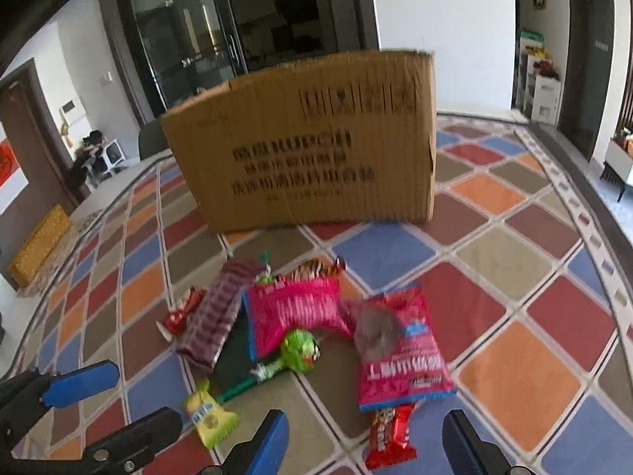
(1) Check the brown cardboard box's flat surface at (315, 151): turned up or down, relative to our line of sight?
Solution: Down.
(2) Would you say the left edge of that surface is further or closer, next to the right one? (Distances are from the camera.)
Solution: Further.
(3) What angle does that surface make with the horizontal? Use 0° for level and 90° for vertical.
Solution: 89°.
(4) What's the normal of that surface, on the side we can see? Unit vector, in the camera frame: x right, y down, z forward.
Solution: x=-0.22, y=0.66, z=-0.72
